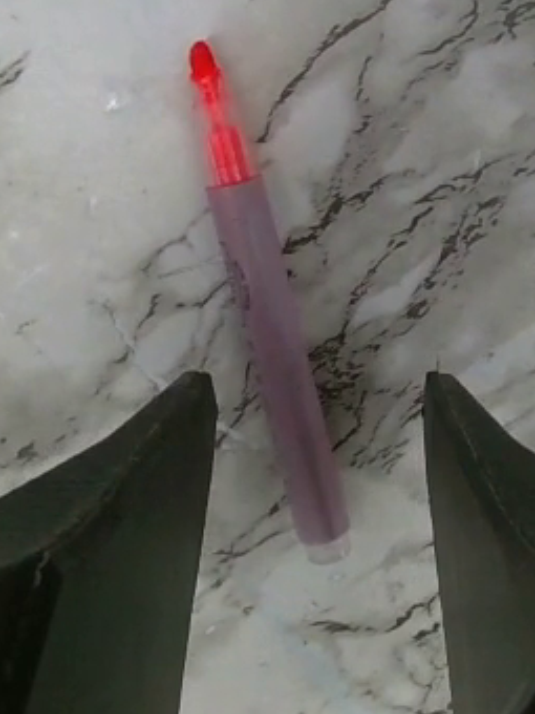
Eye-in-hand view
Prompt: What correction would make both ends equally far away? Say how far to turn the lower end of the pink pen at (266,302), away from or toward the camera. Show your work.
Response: Ends: lower (334,560); upper (198,43)
Axis, upper to lower (right, down, forward): [0.25, 0.92, 0.31]
Result: Turn it 16 deg toward the camera.

